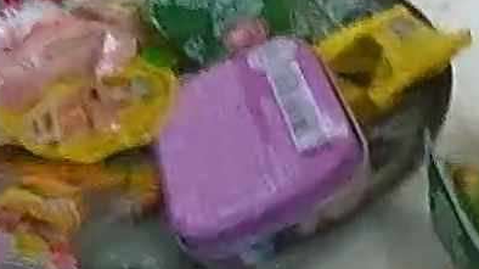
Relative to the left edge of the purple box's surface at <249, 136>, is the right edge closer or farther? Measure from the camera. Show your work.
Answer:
Normal (right, down, forward): (-0.41, -0.64, -0.65)
Result: closer
